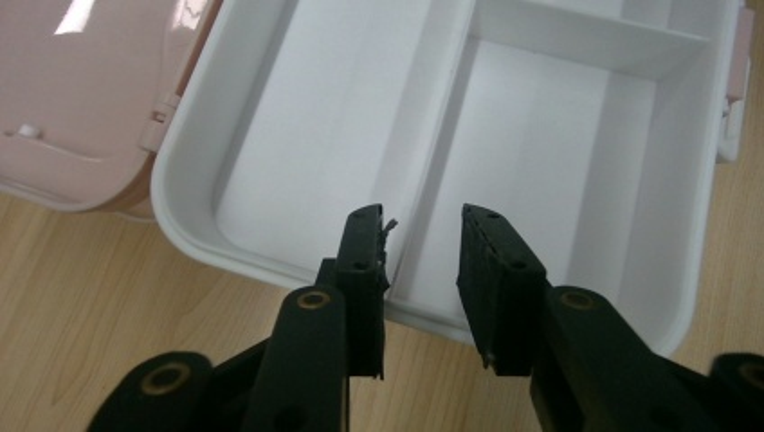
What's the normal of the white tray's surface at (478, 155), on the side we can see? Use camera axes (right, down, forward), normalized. (-0.03, -0.19, -0.98)
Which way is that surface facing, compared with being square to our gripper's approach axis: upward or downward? up
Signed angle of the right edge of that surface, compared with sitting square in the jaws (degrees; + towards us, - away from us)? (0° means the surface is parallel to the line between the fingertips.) 2
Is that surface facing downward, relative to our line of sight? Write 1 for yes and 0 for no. 0
